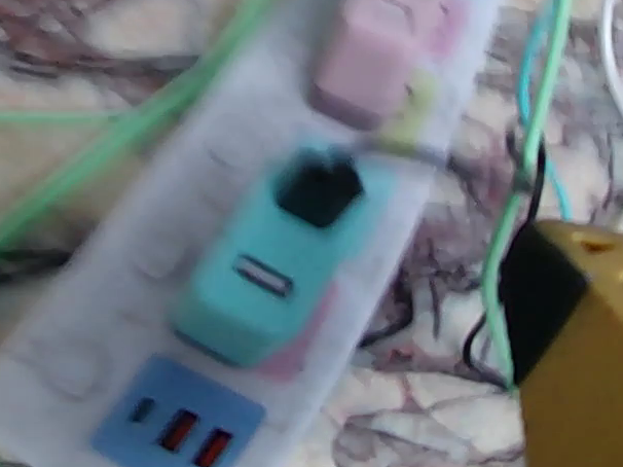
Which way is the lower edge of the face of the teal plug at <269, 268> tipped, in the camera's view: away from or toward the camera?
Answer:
toward the camera
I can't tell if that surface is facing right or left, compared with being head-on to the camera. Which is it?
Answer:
right
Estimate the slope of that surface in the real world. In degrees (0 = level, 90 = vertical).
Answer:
8 deg
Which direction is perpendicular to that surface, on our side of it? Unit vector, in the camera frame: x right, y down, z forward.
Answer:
x=0.25, y=-0.24, z=-0.94
